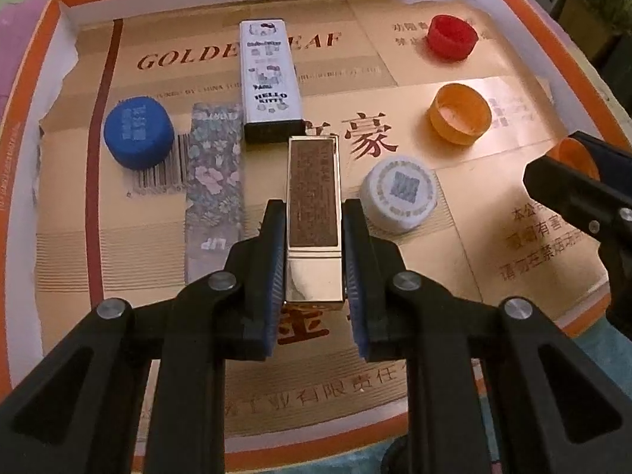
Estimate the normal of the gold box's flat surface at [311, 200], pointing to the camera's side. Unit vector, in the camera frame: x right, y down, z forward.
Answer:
(0.02, -0.32, -0.95)
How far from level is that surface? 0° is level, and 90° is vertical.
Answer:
5 degrees
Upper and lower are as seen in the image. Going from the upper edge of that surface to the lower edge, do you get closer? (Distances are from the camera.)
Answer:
yes
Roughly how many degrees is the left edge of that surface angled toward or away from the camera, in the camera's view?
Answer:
0 degrees
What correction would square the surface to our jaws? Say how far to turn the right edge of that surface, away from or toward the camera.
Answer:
0 degrees
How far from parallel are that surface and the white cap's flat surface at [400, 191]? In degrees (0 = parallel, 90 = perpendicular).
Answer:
9 degrees
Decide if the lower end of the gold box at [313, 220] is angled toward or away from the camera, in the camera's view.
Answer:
toward
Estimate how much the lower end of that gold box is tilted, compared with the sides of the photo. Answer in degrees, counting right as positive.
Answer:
0
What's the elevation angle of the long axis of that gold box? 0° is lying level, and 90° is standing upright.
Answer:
2 degrees
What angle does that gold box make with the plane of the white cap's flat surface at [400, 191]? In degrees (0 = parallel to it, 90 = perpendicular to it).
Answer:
6 degrees
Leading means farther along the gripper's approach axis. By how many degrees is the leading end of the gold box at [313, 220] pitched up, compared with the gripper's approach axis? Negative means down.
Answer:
39
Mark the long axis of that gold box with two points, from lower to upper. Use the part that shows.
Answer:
[313, 305] and [314, 135]
